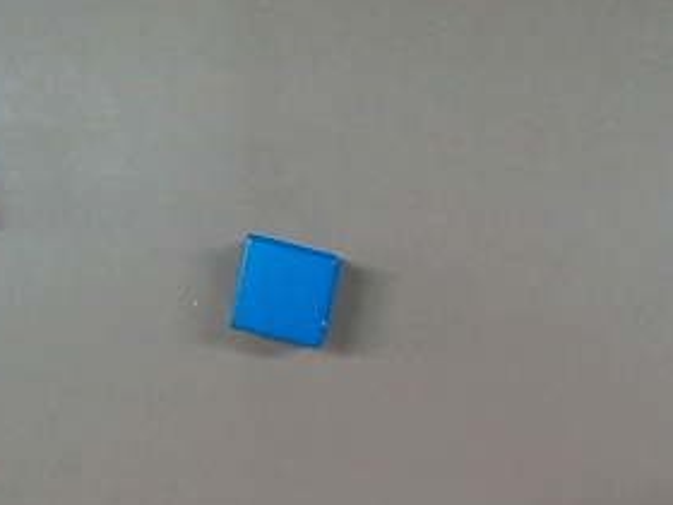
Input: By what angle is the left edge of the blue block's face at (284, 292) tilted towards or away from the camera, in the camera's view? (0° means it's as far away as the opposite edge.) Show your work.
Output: Normal (right, down, forward): [-0.05, -0.06, -1.00]
Result: 6° away from the camera.
